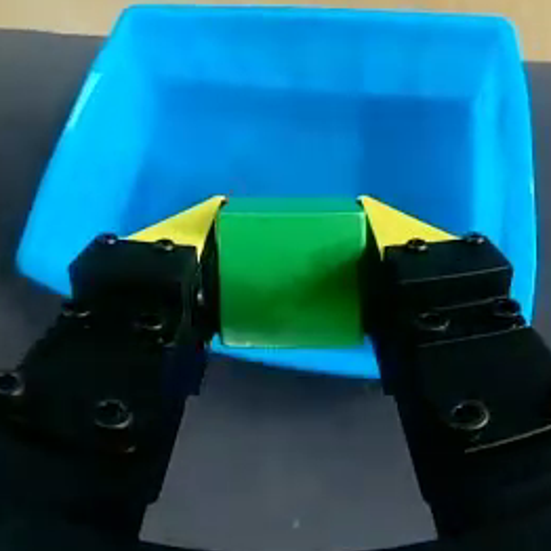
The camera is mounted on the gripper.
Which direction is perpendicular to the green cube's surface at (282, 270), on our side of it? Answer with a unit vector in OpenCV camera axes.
[0.02, 0.15, -0.99]
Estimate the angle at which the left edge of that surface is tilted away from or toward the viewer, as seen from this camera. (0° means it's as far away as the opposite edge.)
2° toward the viewer
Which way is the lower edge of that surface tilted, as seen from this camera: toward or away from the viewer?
away from the viewer
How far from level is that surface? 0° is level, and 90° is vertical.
22°
